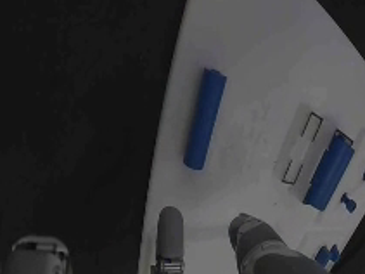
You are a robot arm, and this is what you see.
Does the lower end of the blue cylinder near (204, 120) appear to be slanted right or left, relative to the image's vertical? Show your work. Ends: lower (192, 169); upper (217, 70)
Result: Left.
